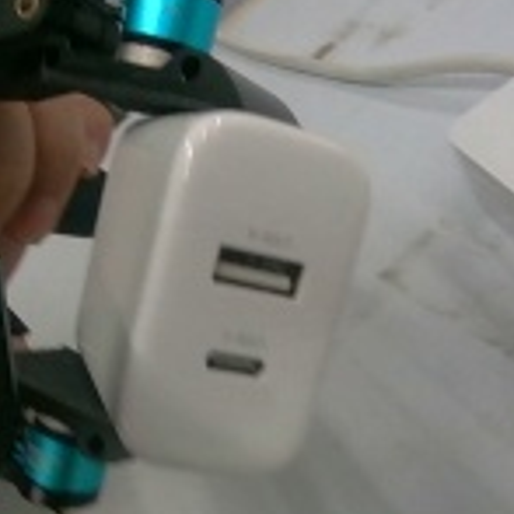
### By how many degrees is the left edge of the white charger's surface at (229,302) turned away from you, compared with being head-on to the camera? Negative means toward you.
-8

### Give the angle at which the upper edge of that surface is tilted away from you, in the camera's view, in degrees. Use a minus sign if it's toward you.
-12

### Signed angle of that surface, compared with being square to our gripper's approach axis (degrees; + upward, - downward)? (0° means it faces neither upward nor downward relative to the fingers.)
3

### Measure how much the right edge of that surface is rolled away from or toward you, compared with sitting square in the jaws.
8 degrees away

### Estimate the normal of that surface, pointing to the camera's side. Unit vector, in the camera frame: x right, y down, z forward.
(0.17, 0.16, -0.97)

